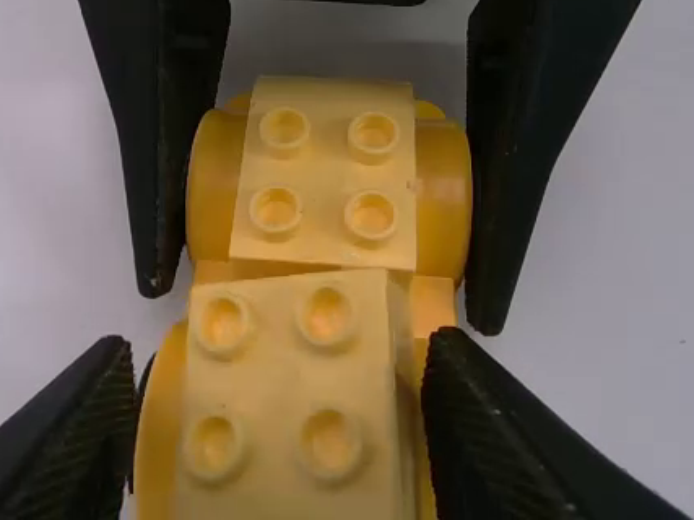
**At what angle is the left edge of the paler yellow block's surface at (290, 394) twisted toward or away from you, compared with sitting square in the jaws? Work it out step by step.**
Normal (right, down, forward): (-0.01, -0.37, -0.93)
Line between the fingertips: (0.99, -0.02, 0.10)
Result: 6 deg away.

